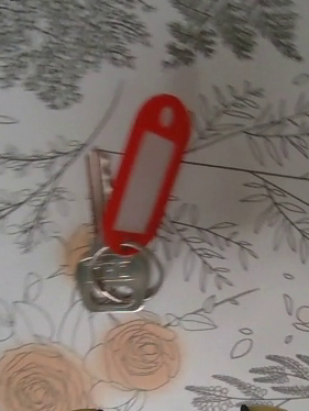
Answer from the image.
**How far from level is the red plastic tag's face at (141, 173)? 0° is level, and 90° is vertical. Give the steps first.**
Normal (right, down, forward): (0.67, 0.30, -0.68)
Up: (-0.17, 0.04, -0.98)
Result: 55 deg

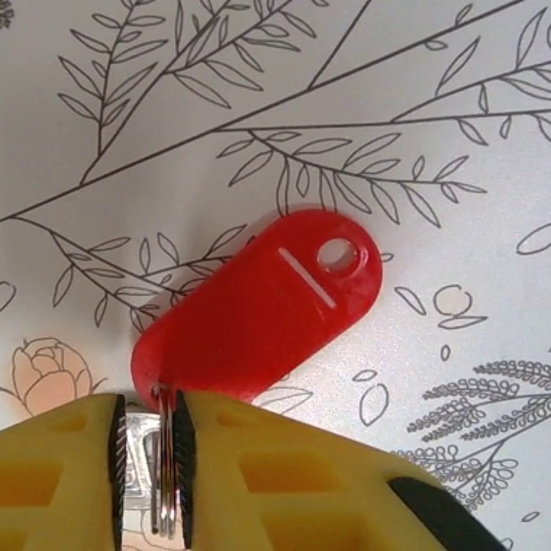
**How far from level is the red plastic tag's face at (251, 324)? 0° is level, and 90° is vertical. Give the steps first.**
Normal (right, down, forward): (0.06, 0.40, -0.92)
Up: (0.08, 0.40, -0.91)
Result: 1 deg

